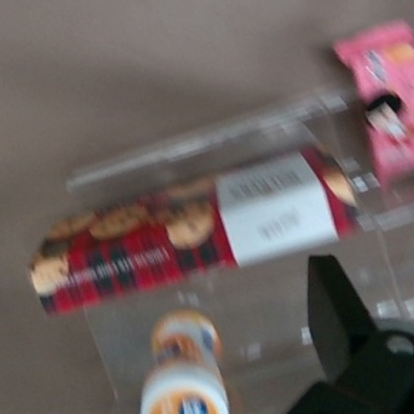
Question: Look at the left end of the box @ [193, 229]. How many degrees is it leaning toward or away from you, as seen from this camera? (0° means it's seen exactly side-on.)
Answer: away by 7 degrees

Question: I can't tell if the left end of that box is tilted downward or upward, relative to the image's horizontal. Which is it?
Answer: down

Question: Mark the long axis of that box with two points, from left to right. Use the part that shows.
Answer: [30, 274] and [349, 184]

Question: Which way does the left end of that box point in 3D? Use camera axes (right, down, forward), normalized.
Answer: (-0.96, 0.27, 0.08)

